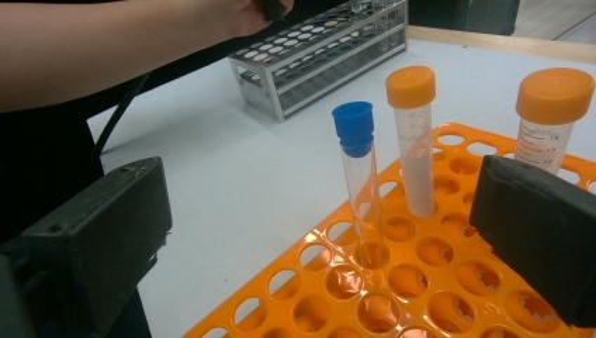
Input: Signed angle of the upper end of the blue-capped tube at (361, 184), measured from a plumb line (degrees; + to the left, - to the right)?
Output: 1
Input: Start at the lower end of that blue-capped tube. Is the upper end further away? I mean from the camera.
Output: No
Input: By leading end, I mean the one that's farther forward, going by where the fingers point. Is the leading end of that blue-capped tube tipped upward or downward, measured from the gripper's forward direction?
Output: Down
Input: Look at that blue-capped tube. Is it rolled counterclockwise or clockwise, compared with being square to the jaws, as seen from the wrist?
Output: CCW
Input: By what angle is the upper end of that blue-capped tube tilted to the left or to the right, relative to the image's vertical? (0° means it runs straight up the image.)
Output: 9° left
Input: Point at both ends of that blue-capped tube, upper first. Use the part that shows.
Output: (349, 102) and (374, 268)
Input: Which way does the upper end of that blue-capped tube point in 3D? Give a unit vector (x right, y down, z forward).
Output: [-0.23, -0.80, -0.55]
